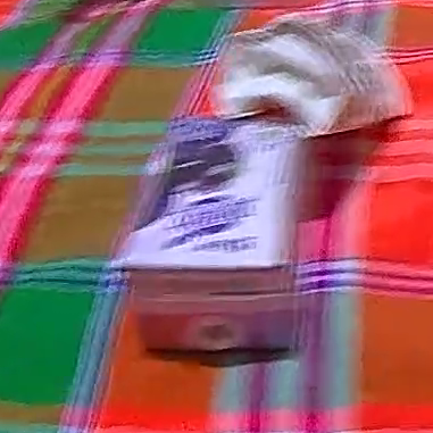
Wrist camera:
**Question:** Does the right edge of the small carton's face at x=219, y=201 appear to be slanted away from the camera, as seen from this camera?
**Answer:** nope

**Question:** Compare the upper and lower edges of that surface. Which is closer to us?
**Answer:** lower

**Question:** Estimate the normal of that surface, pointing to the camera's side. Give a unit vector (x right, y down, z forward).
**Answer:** [-0.15, -0.75, -0.65]

